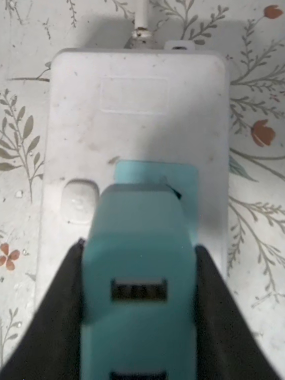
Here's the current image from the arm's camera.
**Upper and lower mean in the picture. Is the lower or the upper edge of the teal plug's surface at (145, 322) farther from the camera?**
the lower edge

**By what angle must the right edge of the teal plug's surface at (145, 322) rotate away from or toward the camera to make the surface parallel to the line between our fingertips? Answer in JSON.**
{"turn": "none", "degrees": 0}

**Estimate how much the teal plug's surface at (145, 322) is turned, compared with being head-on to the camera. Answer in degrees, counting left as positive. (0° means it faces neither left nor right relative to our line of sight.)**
-2

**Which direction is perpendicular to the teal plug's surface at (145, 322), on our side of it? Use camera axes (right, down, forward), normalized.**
[0.02, 0.29, -0.96]

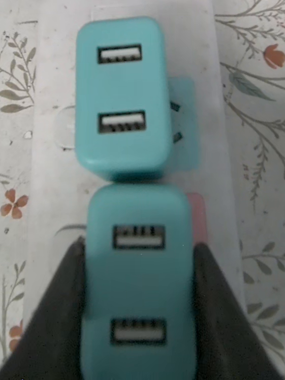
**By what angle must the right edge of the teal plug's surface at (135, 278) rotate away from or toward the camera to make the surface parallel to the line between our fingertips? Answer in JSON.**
{"turn": "away", "degrees": 3}

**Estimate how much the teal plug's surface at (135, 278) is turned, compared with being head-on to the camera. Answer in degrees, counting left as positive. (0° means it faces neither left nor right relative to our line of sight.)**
4

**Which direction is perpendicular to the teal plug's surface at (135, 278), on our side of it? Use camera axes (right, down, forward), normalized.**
[-0.04, 0.01, -1.00]

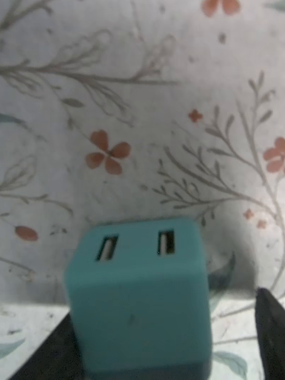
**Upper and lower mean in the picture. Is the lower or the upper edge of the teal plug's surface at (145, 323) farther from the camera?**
the lower edge

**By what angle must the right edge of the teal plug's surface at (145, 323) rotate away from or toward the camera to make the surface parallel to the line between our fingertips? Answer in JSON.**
{"turn": "none", "degrees": 0}

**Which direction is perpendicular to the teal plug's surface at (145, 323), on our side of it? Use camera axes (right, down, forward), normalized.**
[-0.12, 0.32, -0.94]

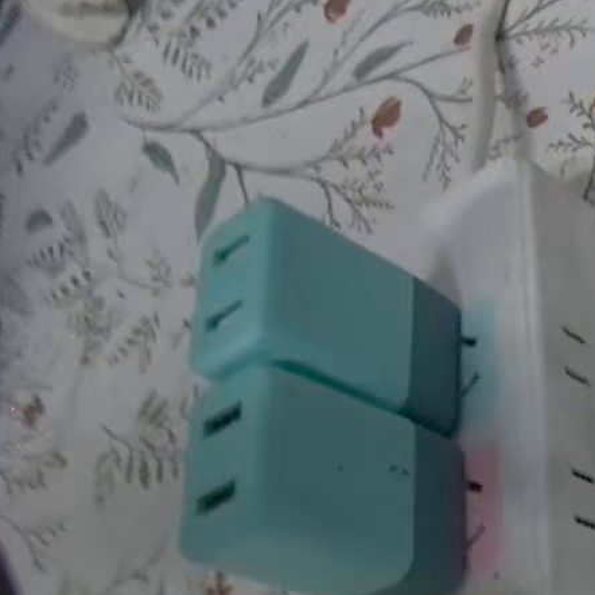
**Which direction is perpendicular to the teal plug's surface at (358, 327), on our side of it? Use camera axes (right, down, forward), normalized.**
[0.57, -0.43, -0.70]

